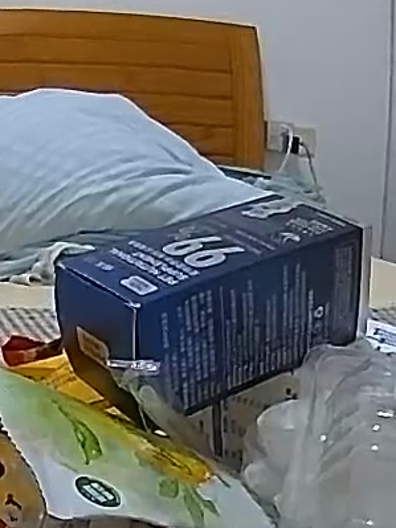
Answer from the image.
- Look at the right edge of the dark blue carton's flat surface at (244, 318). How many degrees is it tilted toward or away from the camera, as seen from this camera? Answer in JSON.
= {"direction": "away", "degrees": 51}
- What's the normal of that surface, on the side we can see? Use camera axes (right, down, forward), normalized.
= [0.73, 0.04, -0.68]
